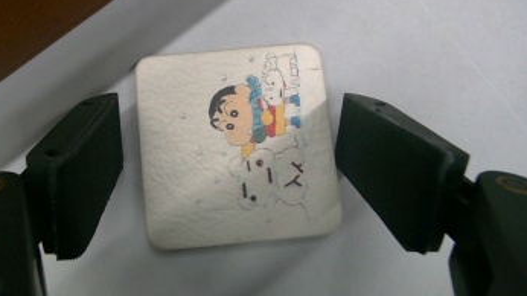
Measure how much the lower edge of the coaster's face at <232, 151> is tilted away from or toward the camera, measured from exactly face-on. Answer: 0°
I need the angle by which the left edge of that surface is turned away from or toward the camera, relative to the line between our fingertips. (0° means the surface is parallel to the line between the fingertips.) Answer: 1° toward
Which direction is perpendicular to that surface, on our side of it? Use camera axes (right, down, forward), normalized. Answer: (0.18, -0.02, -0.98)
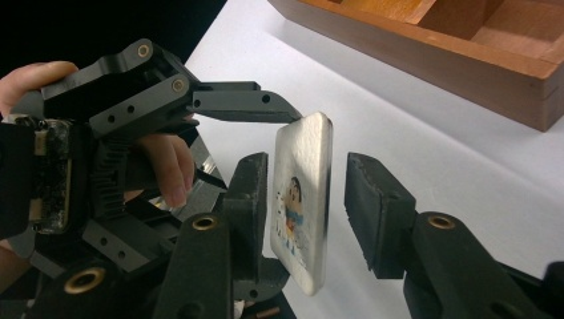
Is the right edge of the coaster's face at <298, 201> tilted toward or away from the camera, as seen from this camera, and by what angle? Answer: 66° toward
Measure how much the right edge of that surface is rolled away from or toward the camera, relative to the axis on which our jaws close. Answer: 70° toward
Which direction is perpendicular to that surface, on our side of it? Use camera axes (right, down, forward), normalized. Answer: (-0.94, -0.07, -0.34)
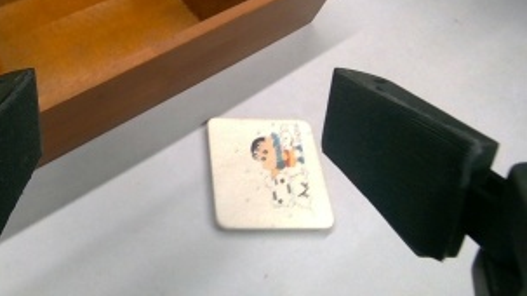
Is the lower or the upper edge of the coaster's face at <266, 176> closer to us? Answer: lower
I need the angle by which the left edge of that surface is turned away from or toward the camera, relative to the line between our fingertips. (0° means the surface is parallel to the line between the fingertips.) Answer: 5° toward
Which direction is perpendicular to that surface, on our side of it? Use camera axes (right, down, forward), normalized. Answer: (0.32, -0.41, -0.85)
